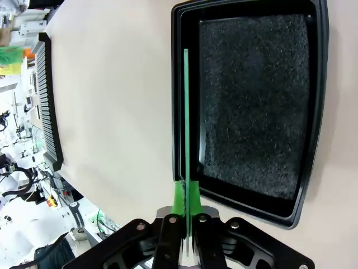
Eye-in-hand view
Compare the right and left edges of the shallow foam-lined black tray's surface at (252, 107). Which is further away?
The left edge
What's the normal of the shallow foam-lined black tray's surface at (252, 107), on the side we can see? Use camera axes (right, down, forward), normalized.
[-0.68, 0.19, -0.70]
